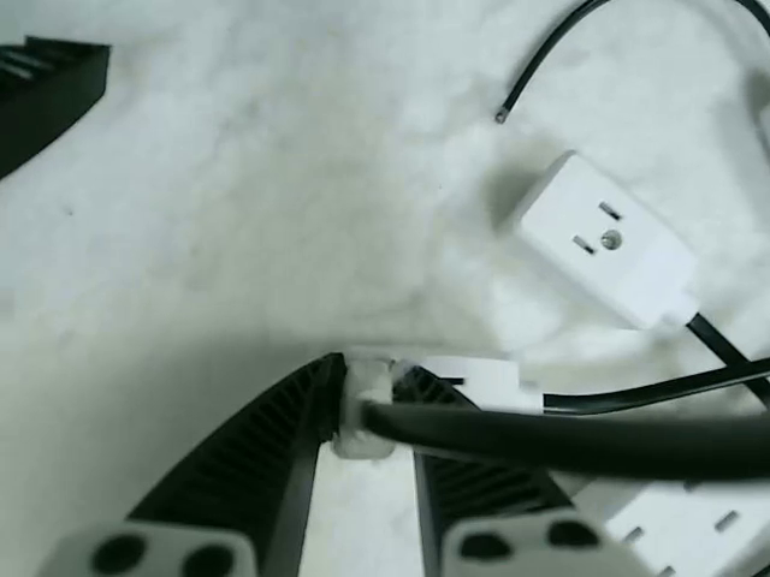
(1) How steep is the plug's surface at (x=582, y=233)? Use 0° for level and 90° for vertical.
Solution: 4 deg
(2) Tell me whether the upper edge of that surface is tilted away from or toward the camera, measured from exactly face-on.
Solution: Away
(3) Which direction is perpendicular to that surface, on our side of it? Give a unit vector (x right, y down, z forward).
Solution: [0.05, -0.09, -0.99]
